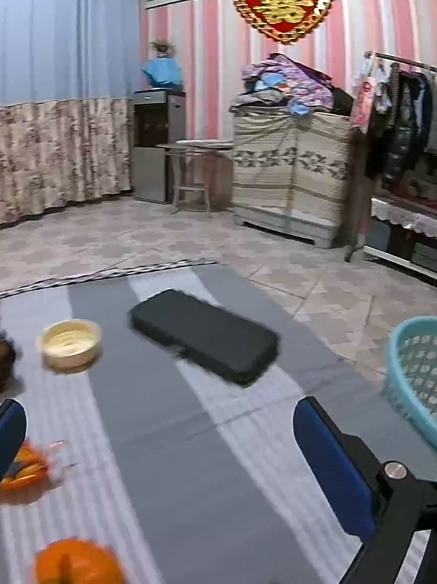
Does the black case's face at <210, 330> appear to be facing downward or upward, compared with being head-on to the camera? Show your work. Normal (right, down, forward): [0.08, -0.86, -0.51]
Result: up
